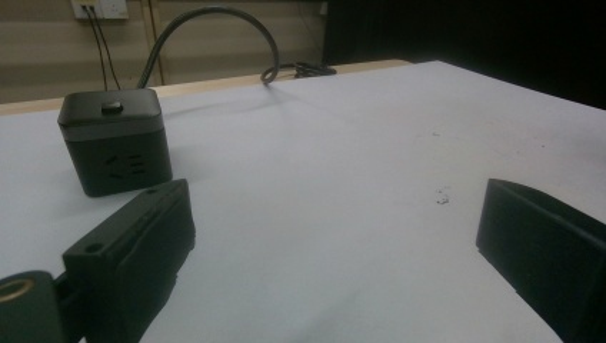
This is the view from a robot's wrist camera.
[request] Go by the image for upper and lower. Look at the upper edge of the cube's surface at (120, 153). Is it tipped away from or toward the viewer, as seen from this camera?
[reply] toward
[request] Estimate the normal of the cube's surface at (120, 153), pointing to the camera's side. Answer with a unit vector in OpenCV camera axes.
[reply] x=0.42, y=0.51, z=-0.75
